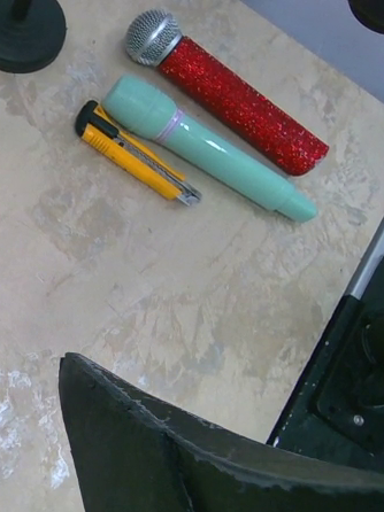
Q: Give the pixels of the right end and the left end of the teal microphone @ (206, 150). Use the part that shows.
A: (311, 219) and (111, 88)
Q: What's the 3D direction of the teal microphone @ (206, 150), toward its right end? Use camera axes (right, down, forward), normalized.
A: x=0.74, y=0.53, z=0.42
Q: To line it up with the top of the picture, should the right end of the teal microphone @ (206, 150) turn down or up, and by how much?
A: turn it up by 33°
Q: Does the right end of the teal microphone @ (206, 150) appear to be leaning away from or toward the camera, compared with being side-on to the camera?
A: away
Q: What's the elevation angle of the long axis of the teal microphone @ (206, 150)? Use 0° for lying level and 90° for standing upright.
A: 5°
